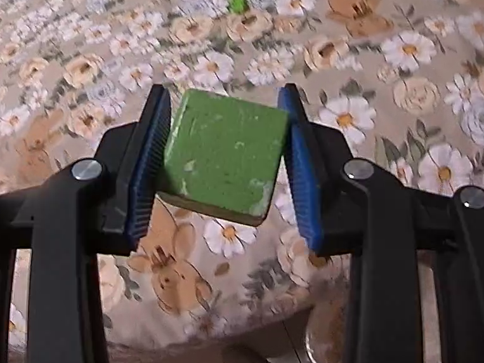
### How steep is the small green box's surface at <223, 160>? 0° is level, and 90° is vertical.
24°.

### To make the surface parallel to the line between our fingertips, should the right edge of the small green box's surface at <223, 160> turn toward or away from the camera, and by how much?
0°.

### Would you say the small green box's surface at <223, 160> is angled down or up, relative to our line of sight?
Up.

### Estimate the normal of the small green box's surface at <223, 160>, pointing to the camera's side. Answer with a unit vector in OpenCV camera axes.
x=0.05, y=-0.19, z=-0.98

